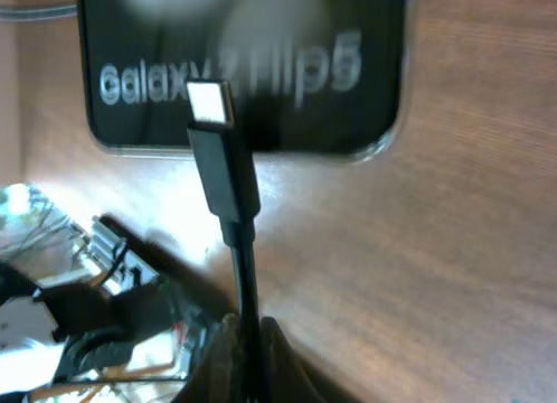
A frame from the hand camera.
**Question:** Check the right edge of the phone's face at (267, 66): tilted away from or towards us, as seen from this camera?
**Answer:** Towards

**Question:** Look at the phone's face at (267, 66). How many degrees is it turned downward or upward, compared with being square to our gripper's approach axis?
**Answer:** 13 degrees up

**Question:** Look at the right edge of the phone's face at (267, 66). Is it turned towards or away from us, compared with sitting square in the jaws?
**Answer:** Towards

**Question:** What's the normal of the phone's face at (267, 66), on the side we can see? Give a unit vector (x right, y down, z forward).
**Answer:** x=-0.42, y=0.18, z=-0.89

